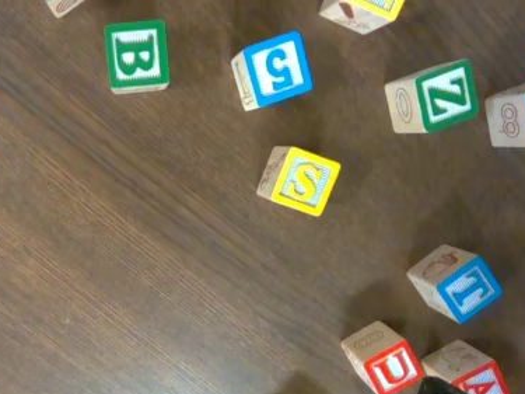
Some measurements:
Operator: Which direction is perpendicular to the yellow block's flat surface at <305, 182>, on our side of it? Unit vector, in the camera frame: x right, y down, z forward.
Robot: [0.25, 0.14, -0.96]
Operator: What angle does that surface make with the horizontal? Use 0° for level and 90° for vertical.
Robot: 1 degree
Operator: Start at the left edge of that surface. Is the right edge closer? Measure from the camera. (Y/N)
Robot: N
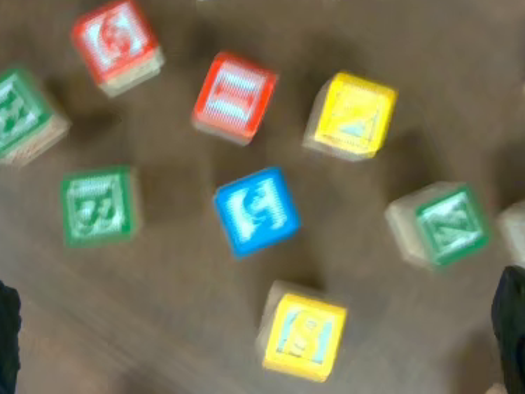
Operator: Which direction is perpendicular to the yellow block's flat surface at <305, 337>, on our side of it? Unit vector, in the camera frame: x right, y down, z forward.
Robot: [0.07, 0.05, -1.00]
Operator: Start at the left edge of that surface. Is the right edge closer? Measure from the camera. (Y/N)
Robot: N
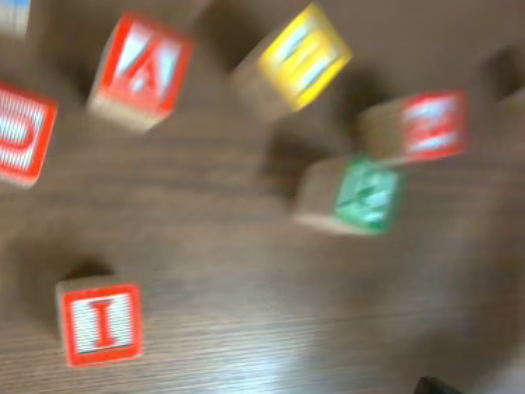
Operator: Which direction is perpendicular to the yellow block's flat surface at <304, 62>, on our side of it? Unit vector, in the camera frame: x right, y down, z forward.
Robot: [0.51, -0.01, -0.86]
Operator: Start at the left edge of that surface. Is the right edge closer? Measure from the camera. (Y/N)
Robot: N
